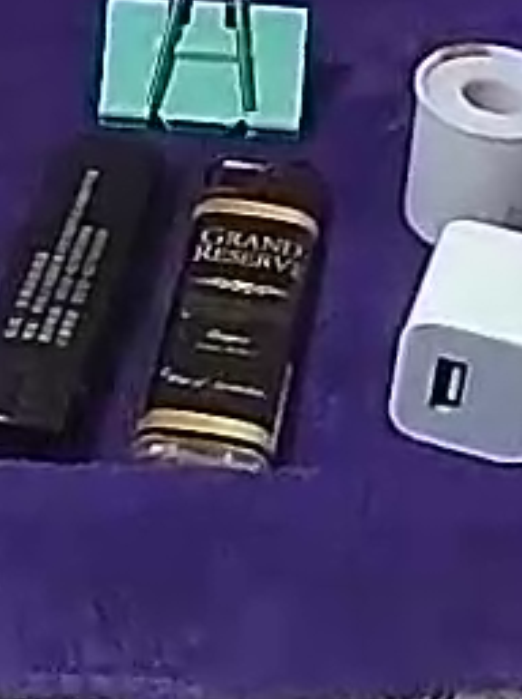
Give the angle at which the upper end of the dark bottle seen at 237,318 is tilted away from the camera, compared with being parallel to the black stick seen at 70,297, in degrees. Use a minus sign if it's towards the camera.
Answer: 1
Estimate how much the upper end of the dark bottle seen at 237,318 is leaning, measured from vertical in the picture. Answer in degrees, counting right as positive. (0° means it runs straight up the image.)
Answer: 12
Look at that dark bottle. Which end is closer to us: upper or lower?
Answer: Lower.
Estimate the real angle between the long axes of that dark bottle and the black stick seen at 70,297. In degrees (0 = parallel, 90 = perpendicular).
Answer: 4°.
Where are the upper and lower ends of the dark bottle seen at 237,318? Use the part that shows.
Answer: 270,164 and 204,471
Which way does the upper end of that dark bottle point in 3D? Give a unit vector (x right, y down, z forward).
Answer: x=0.14, y=-0.69, z=0.71
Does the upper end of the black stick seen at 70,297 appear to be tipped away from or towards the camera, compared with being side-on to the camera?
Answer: Away.
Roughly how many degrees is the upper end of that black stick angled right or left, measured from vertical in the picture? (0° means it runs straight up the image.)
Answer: Right by 24°.
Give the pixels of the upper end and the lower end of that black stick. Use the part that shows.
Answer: 142,134 and 0,461
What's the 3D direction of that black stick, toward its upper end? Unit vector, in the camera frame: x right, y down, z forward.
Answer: x=0.21, y=-0.67, z=0.71
